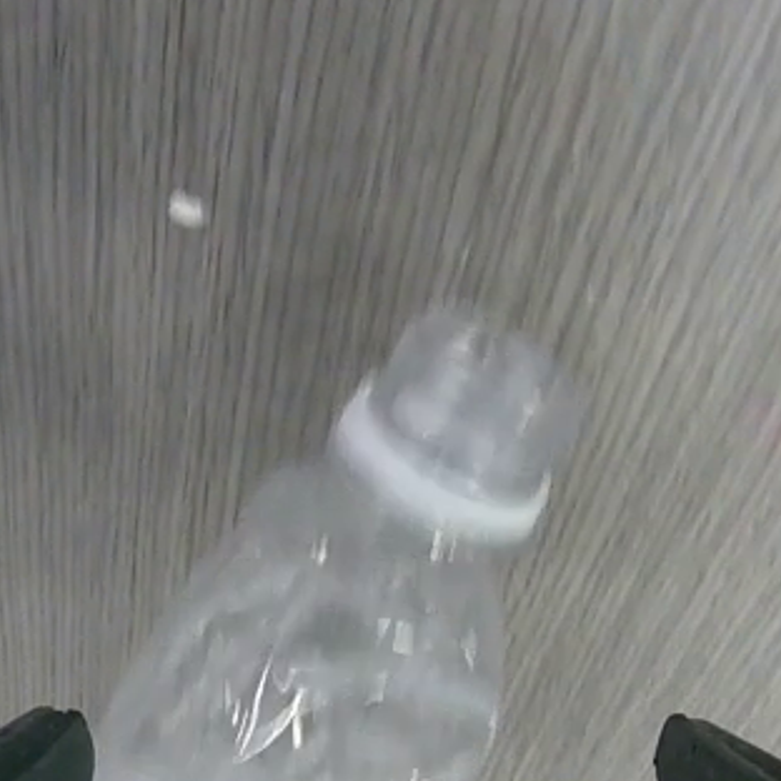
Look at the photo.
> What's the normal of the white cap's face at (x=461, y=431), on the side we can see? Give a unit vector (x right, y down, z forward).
x=0.08, y=0.43, z=-0.90
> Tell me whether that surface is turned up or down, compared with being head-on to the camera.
down
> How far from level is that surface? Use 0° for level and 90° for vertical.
7°
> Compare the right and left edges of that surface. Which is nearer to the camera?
left
